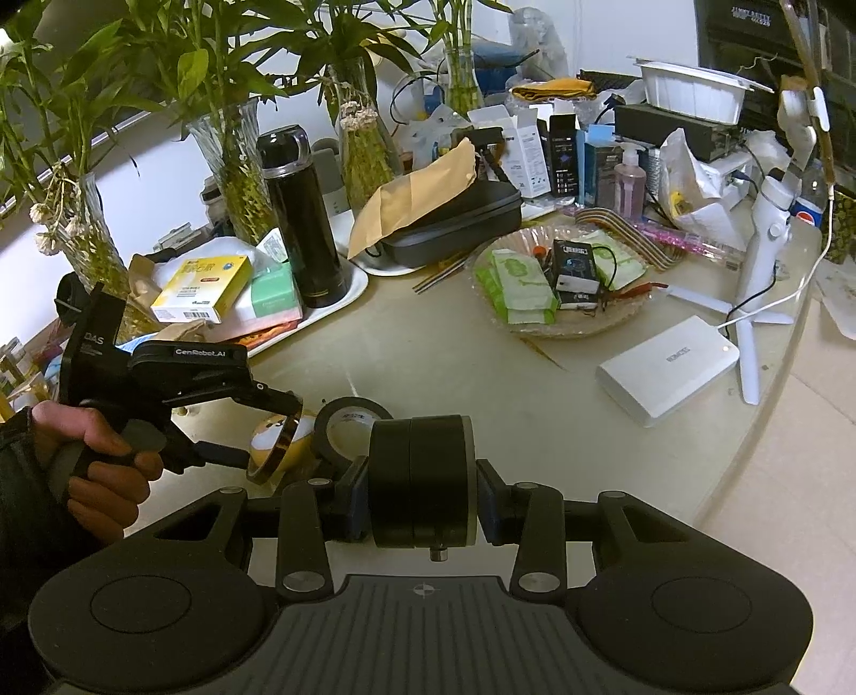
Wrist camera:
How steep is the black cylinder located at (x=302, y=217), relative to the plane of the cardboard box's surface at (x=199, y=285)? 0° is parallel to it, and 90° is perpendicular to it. 81°
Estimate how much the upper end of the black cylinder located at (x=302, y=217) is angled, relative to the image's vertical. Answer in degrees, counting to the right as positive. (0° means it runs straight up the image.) -15
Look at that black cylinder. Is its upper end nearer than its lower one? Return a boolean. true
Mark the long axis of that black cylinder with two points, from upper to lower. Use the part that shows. (x=280, y=128) and (x=327, y=306)
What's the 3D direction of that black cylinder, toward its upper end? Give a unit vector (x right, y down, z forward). x=-0.10, y=-0.75, z=-0.65
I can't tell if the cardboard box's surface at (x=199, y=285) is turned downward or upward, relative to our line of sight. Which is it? up
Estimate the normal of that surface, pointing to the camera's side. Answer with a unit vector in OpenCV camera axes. x=-0.03, y=-0.66, z=-0.75
